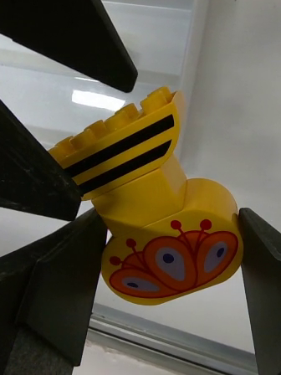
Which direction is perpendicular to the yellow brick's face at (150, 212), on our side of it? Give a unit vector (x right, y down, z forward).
(-0.18, 0.39, -0.90)
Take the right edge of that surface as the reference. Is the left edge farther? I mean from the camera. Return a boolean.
true
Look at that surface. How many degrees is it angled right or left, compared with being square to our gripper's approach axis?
3° left
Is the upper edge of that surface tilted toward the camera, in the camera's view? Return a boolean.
true
